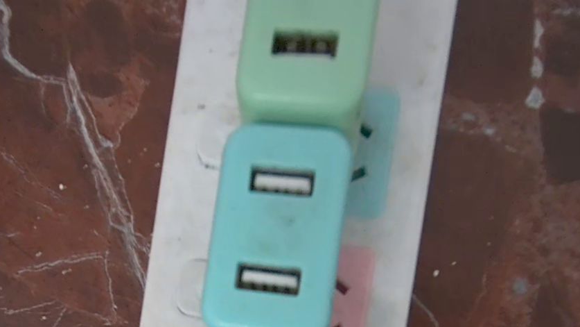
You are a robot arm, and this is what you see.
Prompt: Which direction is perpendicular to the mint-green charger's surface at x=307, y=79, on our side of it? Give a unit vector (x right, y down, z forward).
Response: (-0.02, -0.47, -0.88)

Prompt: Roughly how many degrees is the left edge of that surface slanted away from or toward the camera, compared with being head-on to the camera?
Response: 0°.

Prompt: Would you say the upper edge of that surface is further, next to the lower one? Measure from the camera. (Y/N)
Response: Y

